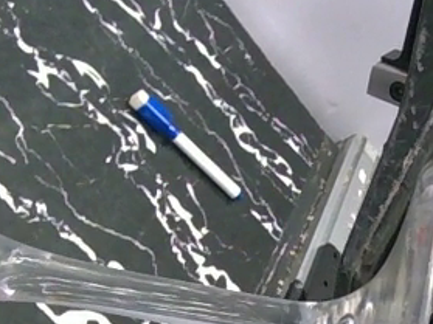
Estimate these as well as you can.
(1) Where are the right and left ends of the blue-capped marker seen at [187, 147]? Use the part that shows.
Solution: [238, 196] and [133, 94]
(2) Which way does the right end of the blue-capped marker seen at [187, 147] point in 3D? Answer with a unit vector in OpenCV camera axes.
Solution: [0.66, 0.66, 0.37]
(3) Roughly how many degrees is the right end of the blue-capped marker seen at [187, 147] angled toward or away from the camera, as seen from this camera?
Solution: 19° away from the camera
